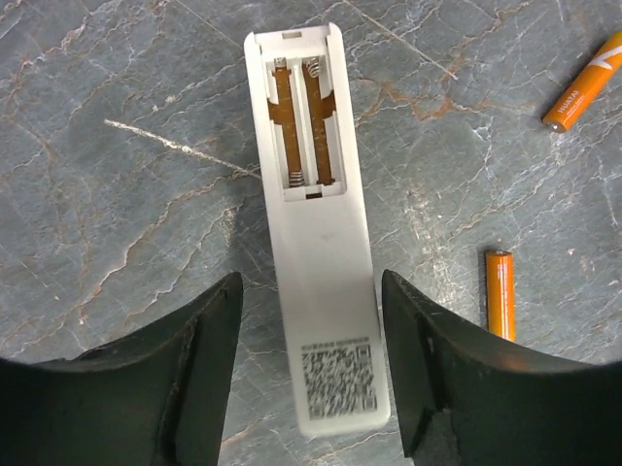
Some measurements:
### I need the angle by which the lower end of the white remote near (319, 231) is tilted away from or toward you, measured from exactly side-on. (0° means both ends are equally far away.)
Away from me by 6 deg.

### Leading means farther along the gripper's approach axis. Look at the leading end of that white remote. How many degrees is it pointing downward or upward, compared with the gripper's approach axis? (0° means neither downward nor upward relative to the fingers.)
Upward by 45 deg.

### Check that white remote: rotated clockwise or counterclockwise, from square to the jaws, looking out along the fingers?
Counterclockwise.

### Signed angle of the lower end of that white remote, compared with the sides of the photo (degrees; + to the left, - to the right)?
-7

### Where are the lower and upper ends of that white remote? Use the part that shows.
(344, 433) and (295, 27)

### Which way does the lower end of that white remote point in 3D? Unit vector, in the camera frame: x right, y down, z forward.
(0.12, 0.99, 0.08)

